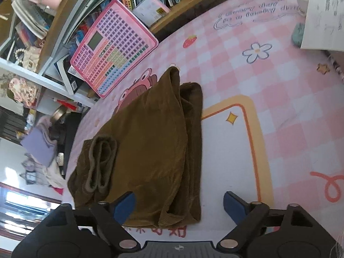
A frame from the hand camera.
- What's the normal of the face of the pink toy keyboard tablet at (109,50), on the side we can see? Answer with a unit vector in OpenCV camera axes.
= [-0.29, 0.57, -0.77]
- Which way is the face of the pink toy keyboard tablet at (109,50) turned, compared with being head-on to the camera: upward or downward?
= Downward.
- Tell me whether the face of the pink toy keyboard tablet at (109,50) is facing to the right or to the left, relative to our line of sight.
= To the left.
